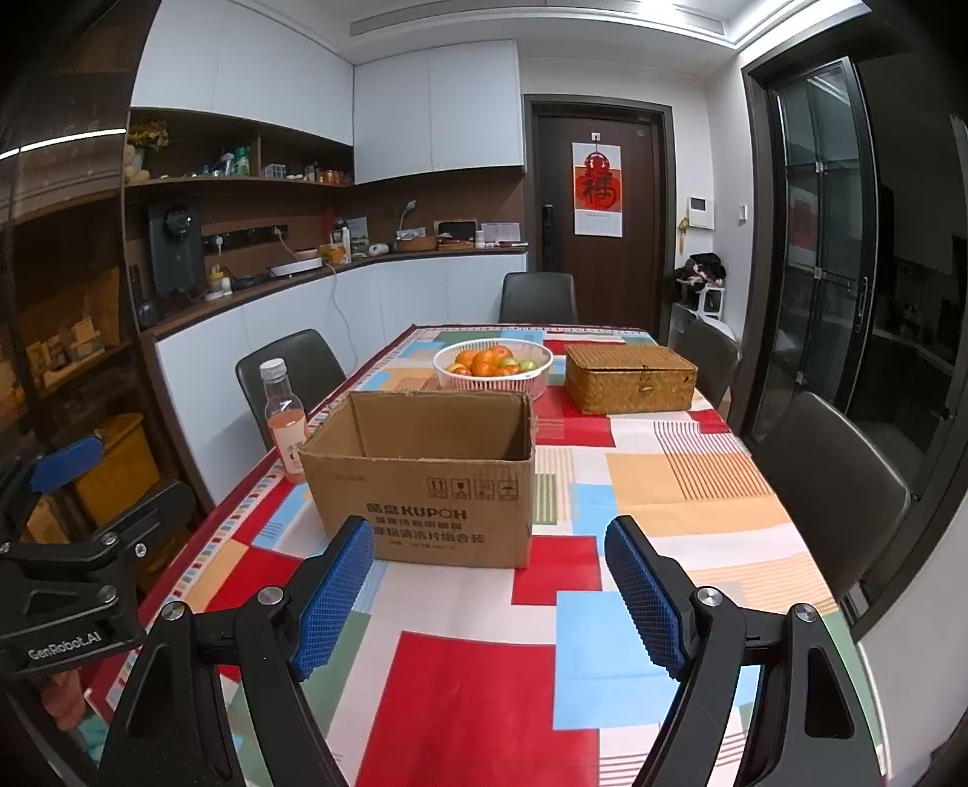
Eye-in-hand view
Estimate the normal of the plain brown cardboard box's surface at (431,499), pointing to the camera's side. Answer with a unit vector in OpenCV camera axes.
[-0.10, 0.43, -0.90]
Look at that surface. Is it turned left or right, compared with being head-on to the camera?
Left.
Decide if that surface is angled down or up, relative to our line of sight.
Down.
